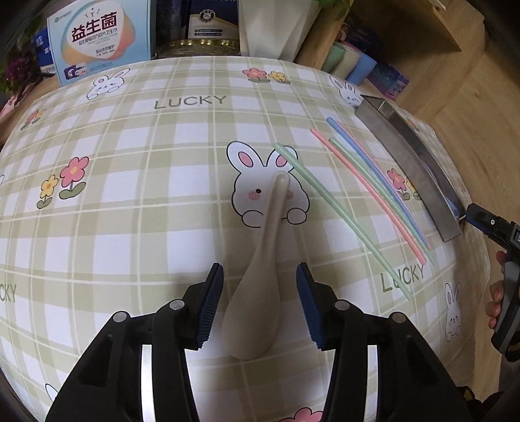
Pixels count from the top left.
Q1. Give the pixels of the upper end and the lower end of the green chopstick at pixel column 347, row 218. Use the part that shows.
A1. column 274, row 144 and column 410, row 300

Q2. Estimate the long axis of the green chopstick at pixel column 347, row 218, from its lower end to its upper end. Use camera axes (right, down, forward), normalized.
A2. x=-0.66, y=-0.73, z=0.20

